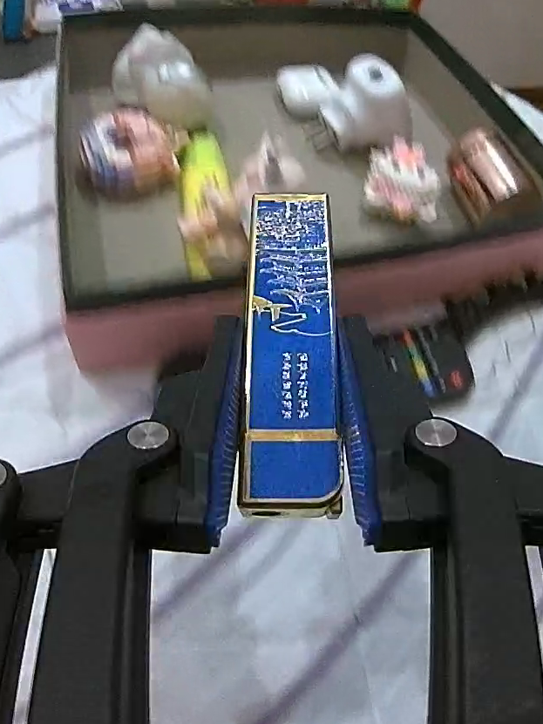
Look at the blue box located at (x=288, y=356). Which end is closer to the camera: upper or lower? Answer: lower
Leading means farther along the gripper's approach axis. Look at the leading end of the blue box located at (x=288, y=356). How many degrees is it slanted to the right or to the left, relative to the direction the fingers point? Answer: 2 deg right
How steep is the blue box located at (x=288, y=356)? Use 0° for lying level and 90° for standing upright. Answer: 0 deg
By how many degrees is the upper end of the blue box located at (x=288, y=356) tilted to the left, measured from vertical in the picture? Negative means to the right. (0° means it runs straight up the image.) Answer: -1
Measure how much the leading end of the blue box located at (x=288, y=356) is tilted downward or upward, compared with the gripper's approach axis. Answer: 29 deg up
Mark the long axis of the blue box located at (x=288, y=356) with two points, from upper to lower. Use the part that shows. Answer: (x=291, y=194) and (x=285, y=516)
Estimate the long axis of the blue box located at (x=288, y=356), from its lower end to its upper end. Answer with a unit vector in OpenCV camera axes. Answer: (0.03, -0.88, 0.47)
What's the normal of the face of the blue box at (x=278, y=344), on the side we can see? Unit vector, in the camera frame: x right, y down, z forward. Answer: (0.00, -0.47, -0.88)
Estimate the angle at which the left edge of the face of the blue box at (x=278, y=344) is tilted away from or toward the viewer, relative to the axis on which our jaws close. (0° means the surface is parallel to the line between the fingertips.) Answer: 0 deg
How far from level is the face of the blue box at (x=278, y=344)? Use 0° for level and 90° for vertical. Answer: 8 deg
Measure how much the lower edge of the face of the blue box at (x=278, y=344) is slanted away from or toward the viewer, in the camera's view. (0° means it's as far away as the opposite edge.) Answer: 30 deg toward
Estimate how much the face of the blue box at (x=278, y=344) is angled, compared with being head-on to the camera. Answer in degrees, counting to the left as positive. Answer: -1
